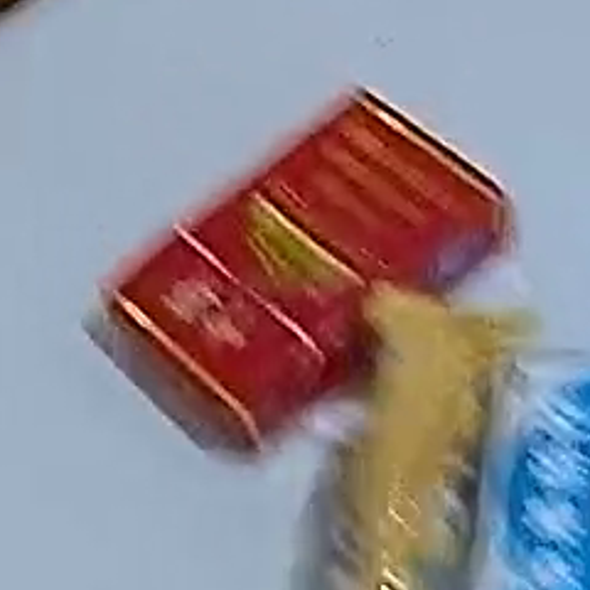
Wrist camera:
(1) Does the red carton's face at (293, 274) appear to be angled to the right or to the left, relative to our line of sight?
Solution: left
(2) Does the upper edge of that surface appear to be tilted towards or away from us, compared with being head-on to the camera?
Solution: away
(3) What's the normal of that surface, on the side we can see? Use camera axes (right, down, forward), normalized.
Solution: (-0.20, -0.55, -0.81)
